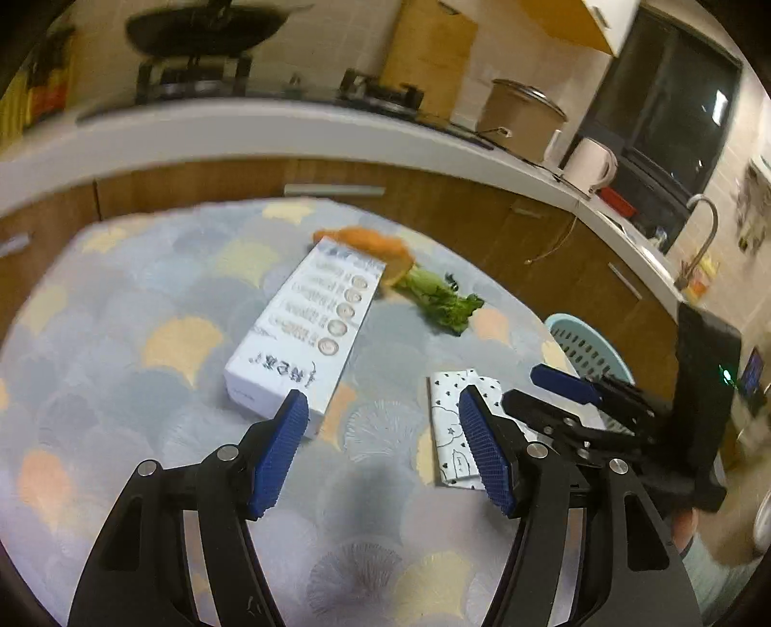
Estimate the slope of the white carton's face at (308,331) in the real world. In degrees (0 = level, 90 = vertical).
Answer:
2°.
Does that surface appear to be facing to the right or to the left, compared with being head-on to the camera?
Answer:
To the right.
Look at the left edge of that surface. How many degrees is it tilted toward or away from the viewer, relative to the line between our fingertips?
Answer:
Toward the viewer by 18°.
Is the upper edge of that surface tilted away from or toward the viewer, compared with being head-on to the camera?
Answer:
Away from the viewer.
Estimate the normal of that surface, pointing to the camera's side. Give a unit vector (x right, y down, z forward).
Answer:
(0.33, -0.66, -0.67)
